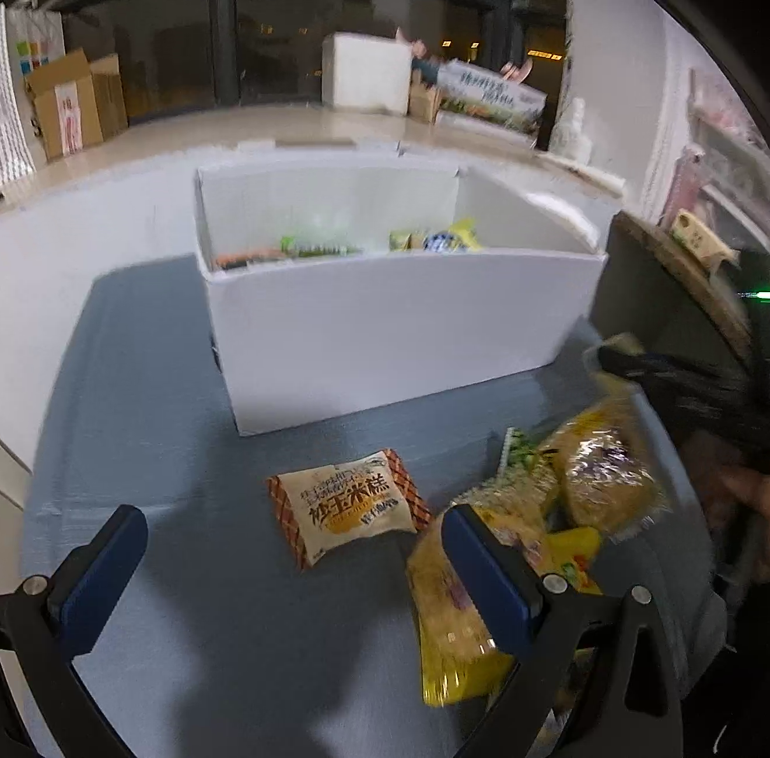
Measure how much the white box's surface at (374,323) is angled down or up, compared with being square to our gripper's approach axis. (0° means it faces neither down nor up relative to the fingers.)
down by 37°
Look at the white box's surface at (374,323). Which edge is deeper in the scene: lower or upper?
lower
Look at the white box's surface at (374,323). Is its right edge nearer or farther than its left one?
farther
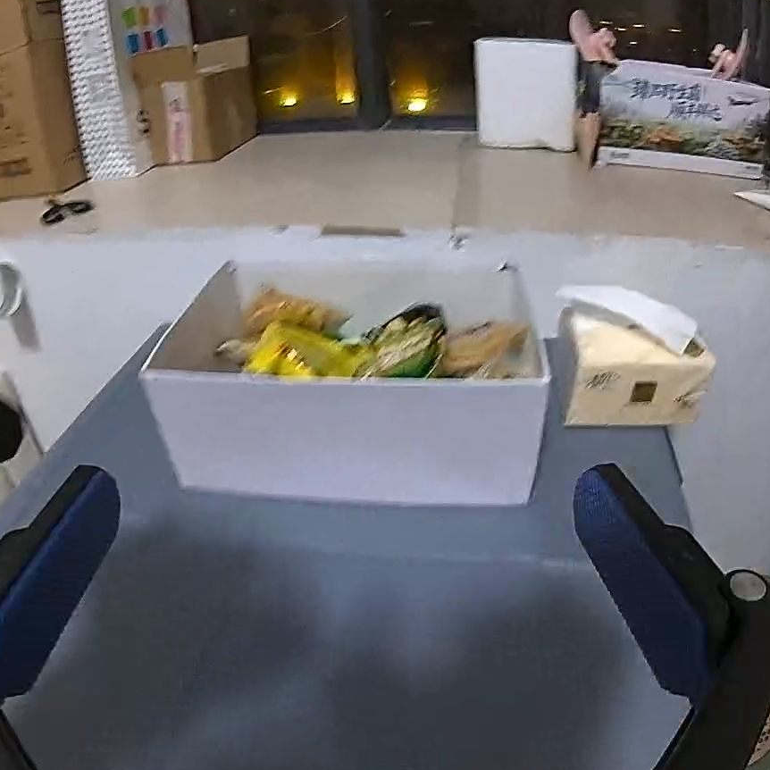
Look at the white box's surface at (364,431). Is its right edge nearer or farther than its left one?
nearer
